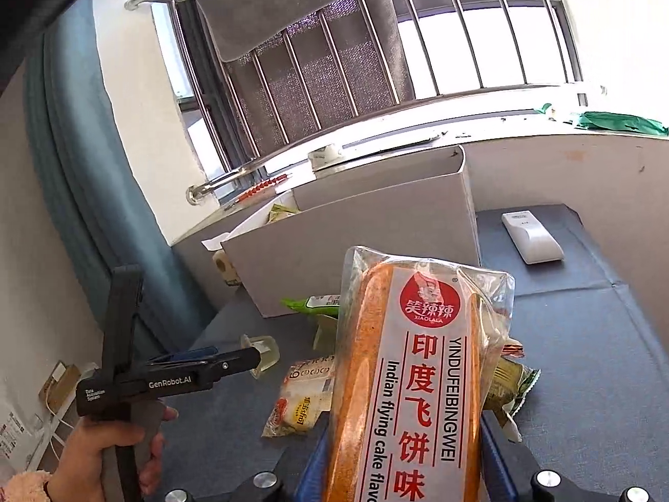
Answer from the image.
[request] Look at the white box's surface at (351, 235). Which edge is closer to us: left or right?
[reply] The right edge
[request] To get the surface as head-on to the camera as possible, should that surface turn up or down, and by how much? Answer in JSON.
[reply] {"turn": "up", "degrees": 26}
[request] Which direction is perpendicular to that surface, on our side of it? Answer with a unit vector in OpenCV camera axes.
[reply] [-0.31, 0.46, -0.83]
